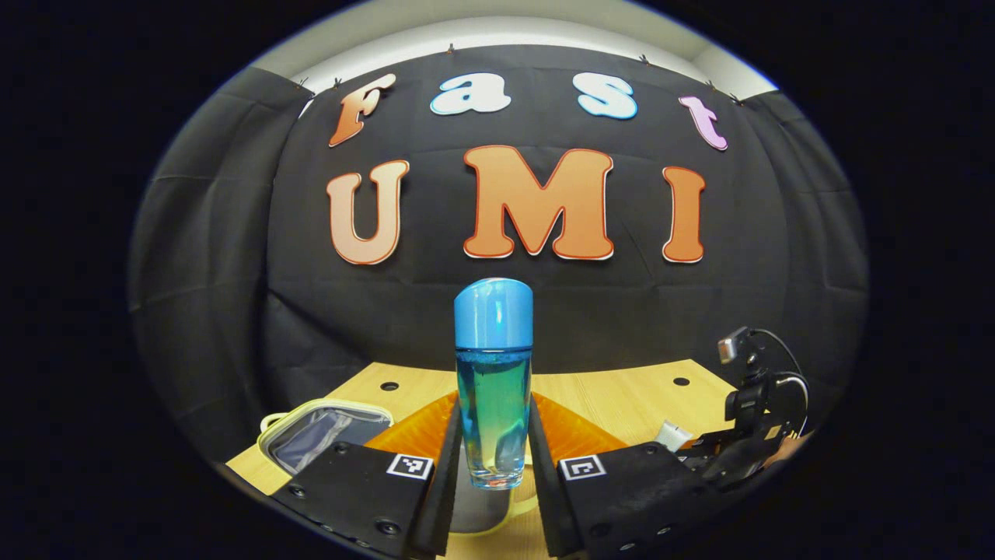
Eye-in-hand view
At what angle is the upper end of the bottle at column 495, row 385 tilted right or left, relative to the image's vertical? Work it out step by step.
Ends: upper column 497, row 278; lower column 493, row 489
Result: Right by 1 deg.

